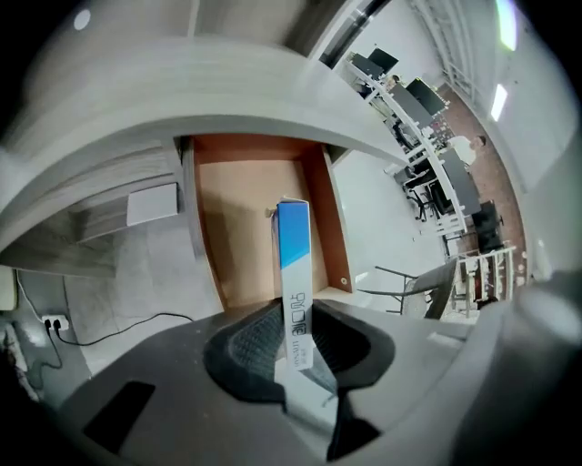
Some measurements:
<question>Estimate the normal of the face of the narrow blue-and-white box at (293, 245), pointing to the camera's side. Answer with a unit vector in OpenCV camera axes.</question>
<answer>(0.14, -0.03, -0.99)</answer>
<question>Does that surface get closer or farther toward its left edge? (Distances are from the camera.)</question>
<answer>Closer</answer>
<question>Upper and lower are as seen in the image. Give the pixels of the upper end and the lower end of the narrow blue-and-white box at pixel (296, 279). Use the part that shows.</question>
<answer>(291, 198) and (300, 369)</answer>
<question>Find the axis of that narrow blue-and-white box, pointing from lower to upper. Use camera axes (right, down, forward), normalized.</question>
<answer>(-0.05, -1.00, -0.02)</answer>
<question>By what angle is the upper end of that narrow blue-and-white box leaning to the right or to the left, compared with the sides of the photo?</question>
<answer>Left by 3 degrees</answer>
